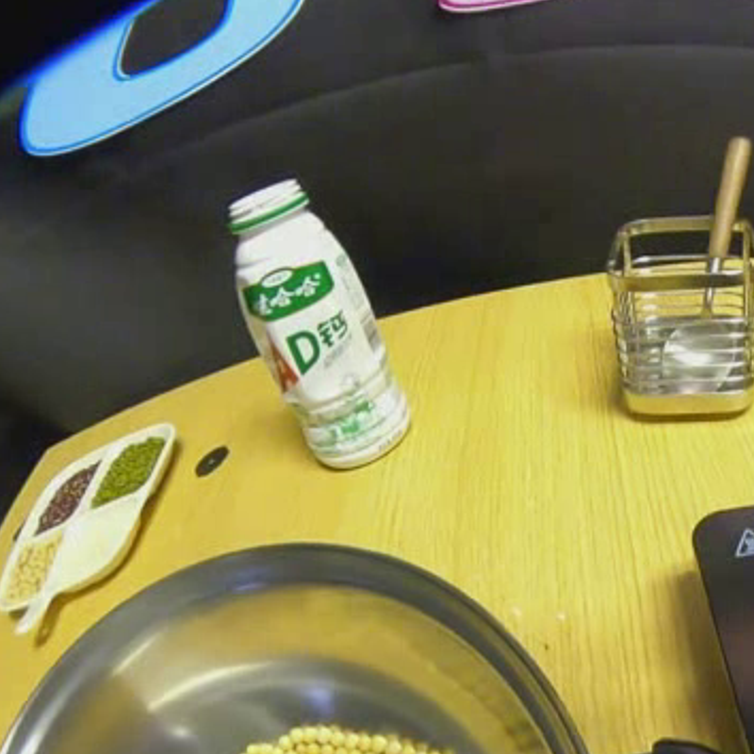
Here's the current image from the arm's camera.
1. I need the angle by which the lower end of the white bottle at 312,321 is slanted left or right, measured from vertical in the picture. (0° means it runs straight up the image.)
23° right
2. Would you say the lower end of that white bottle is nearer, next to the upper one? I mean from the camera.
Nope
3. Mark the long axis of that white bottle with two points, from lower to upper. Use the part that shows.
375,457 and 263,187
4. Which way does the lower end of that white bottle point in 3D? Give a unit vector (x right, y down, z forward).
[0.36, 0.85, 0.38]
